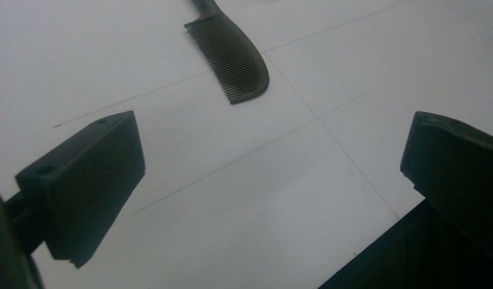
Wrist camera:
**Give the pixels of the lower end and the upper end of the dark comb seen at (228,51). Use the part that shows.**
(258,96) and (193,0)

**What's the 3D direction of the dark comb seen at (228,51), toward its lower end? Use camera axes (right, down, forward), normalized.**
x=0.49, y=0.81, z=-0.31

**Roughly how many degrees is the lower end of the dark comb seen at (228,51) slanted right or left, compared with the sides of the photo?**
34 degrees right

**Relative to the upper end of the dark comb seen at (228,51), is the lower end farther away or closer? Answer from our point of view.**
closer

